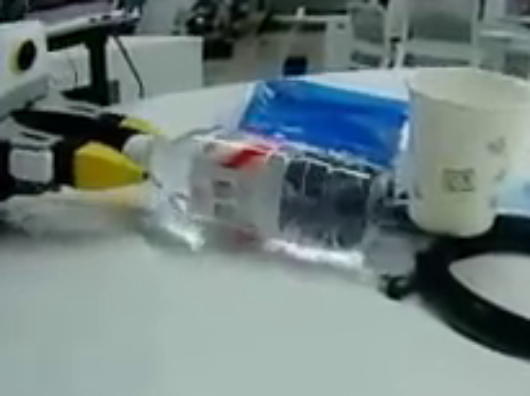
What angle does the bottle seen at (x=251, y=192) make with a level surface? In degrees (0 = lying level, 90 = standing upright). 3°
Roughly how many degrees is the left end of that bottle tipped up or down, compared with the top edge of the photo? up by 13°
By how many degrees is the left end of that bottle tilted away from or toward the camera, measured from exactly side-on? away from the camera by 30°
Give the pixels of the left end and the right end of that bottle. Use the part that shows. (x=121, y=164) and (x=382, y=224)
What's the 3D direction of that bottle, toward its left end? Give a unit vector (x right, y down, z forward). x=-0.87, y=-0.21, z=0.45
